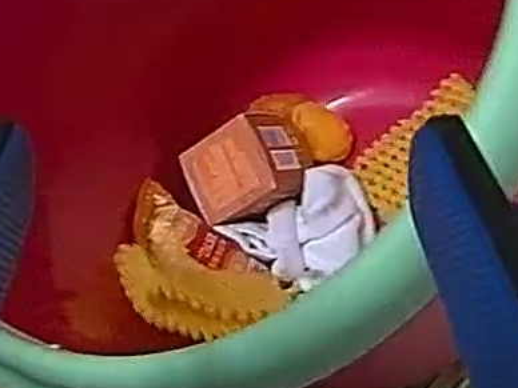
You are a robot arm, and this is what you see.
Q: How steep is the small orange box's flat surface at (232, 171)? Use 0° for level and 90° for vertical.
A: 27 degrees
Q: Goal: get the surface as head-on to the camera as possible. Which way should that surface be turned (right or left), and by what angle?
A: turn it right by 32 degrees
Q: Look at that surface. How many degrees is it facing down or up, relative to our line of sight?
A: down by 1 degree
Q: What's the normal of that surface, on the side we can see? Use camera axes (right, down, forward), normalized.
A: x=-0.50, y=0.05, z=-0.87
